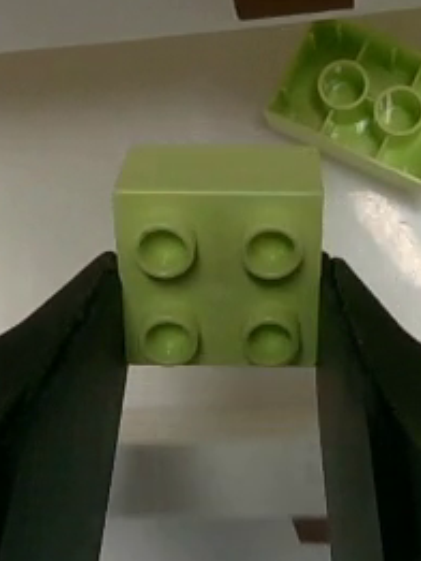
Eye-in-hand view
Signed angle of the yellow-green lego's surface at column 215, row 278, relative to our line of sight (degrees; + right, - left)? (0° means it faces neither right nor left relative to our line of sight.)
-2
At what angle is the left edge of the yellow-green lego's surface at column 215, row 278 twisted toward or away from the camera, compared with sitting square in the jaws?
toward by 1 deg
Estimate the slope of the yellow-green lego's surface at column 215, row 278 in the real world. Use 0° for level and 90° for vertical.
32 deg
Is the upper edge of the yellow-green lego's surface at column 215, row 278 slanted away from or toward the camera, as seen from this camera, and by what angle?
toward by 29 deg
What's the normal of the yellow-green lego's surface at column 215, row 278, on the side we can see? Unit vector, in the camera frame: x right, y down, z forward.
x=-0.04, y=0.49, z=-0.87
